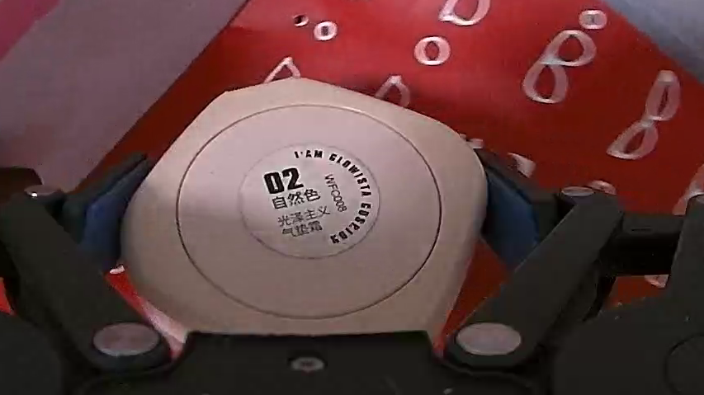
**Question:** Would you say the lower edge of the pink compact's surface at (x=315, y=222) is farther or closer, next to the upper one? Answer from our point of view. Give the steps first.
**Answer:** Normal (right, down, forward): [0.03, -0.50, -0.87]
Result: closer

